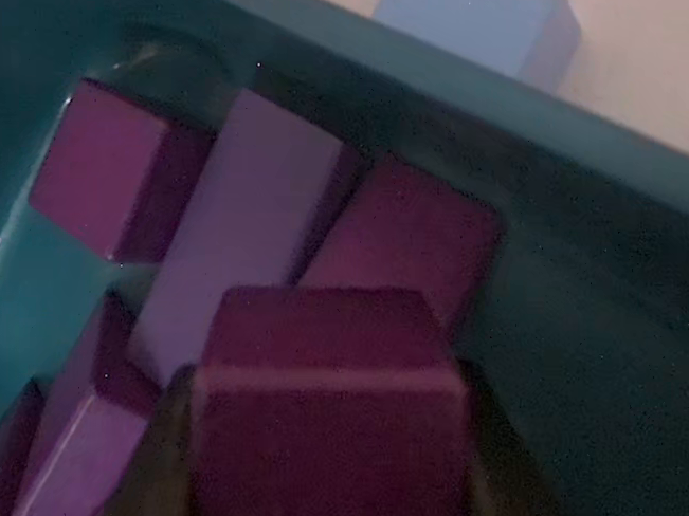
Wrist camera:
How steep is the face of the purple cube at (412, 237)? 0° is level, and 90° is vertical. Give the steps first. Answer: Normal (right, down, forward): [-0.15, -0.10, -0.98]
Up: [-0.41, -0.01, -0.91]
Result: 17 degrees
